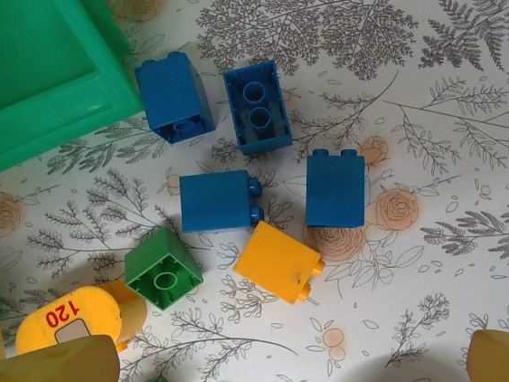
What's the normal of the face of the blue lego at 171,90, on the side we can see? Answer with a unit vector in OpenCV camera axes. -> x=-0.15, y=-0.15, z=-0.98
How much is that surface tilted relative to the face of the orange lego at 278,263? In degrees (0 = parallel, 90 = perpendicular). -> 0 degrees
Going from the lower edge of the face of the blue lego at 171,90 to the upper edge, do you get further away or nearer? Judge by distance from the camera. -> further away
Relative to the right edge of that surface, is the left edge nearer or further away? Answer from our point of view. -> further away
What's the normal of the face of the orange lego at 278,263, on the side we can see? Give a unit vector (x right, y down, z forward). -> x=-0.14, y=-0.14, z=-0.98
